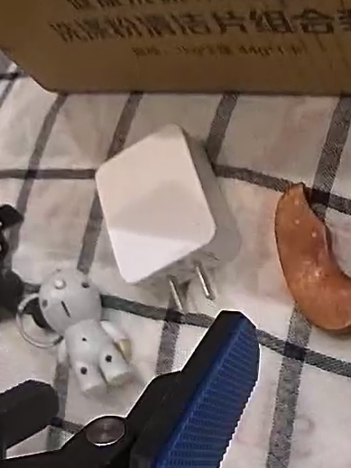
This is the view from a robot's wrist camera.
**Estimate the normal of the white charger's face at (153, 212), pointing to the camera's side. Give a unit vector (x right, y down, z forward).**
x=-0.49, y=-0.24, z=-0.84

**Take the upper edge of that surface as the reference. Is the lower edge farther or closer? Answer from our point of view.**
Closer

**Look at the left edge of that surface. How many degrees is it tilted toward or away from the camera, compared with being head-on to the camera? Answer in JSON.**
{"direction": "away", "degrees": 33}

